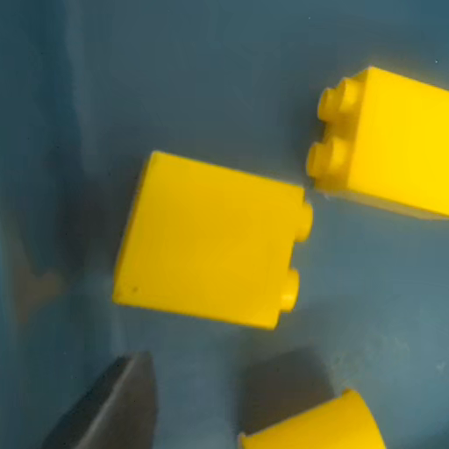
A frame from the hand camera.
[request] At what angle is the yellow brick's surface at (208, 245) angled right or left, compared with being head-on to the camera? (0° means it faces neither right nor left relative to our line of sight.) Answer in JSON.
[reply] {"direction": "right", "degrees": 8}
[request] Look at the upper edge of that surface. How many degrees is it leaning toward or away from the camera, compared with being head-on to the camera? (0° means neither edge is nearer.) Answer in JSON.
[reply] {"direction": "toward", "degrees": 7}
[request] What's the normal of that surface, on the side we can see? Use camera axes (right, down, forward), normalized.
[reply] (0.15, 0.09, -0.98)
